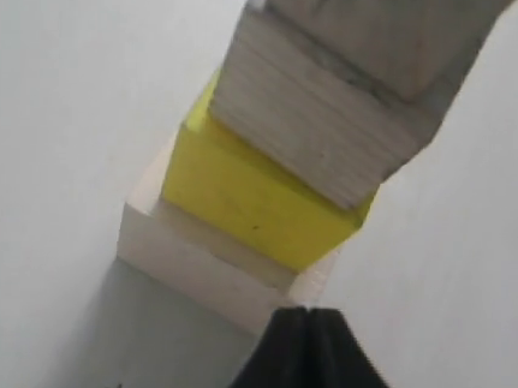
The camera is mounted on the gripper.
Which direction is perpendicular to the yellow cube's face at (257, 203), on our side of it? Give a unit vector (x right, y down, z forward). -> [-0.43, 0.79, -0.43]
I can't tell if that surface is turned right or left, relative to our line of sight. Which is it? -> Left.
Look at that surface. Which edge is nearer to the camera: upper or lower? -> Upper.
